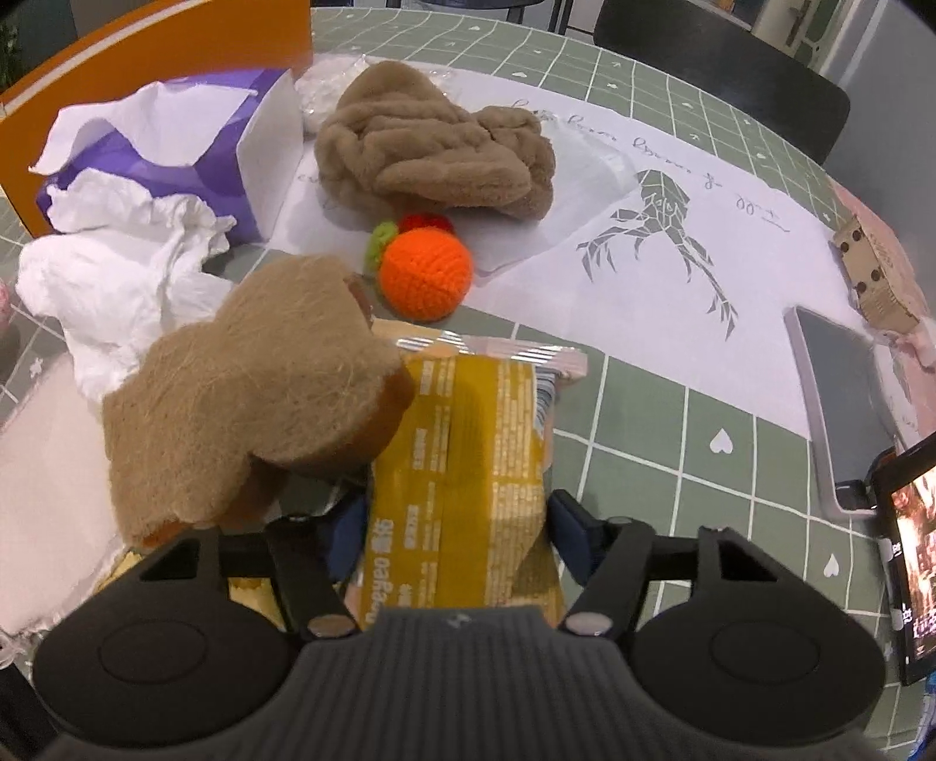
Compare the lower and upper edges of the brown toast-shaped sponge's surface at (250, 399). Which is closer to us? the lower edge
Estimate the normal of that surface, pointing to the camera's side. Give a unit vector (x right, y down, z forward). x=-0.05, y=-0.37, z=-0.93
